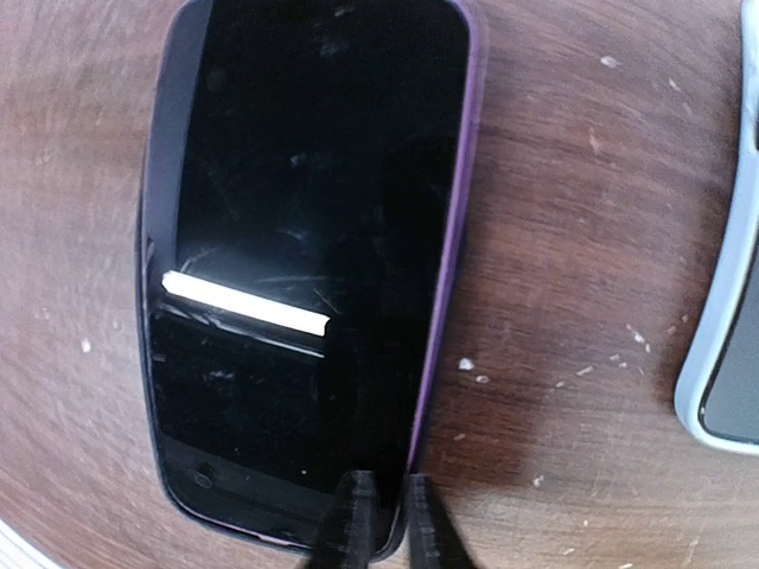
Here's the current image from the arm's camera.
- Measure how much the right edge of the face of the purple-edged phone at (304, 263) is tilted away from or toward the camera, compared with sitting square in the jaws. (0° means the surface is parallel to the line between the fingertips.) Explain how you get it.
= Normal (right, down, forward): [-0.10, 0.19, -0.98]
Line between the fingertips: [1.00, -0.02, -0.03]
Result: 4° toward
